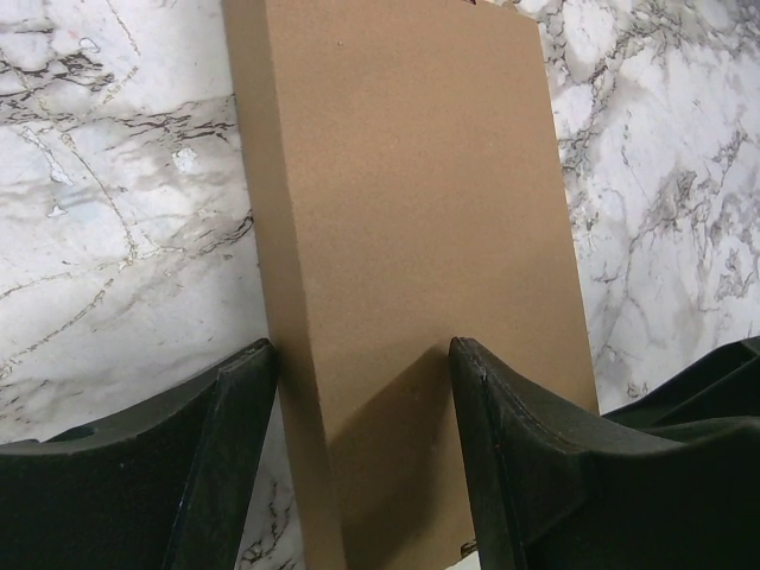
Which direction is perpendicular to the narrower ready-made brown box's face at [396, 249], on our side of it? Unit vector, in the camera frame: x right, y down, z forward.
(0.55, -0.12, -0.83)
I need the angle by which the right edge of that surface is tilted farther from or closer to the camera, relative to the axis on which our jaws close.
33 degrees farther
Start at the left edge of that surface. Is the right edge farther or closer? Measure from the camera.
farther
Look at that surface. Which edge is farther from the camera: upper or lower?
upper
